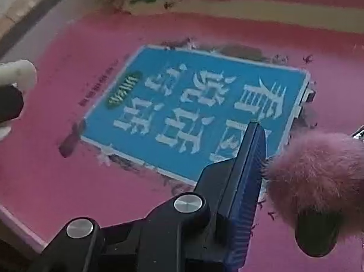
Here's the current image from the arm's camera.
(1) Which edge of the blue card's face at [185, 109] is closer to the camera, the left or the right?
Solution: The right edge.
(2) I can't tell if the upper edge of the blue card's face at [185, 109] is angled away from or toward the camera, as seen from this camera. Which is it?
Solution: Away from the camera.
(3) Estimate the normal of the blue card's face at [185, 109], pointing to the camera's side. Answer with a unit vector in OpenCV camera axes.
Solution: x=-0.32, y=-0.56, z=-0.76
